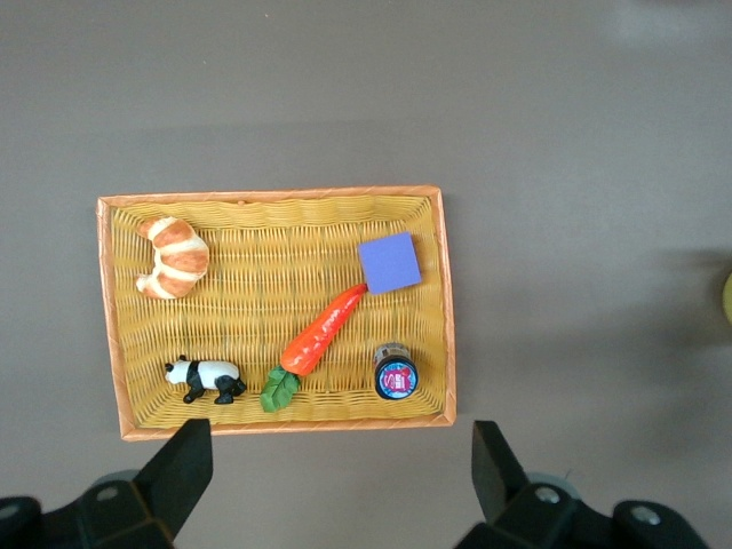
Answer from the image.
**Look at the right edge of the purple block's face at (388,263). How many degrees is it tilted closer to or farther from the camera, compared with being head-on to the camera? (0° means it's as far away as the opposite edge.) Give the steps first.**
Normal (right, down, forward): [0.02, 0.01, -1.00]
Result: 4 degrees farther from the camera.

